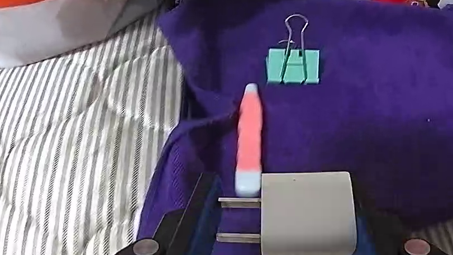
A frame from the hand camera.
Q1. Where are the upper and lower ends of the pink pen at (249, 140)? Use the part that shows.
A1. (252, 83) and (246, 197)

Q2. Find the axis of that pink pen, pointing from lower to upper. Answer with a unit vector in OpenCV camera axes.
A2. (0.09, -0.80, 0.59)

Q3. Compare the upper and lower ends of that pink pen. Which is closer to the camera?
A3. lower

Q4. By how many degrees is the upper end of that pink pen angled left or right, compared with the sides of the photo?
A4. 3° right

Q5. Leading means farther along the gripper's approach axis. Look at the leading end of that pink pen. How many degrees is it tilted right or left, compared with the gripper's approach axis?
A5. 0°

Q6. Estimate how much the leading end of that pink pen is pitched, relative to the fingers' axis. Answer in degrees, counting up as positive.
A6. 33

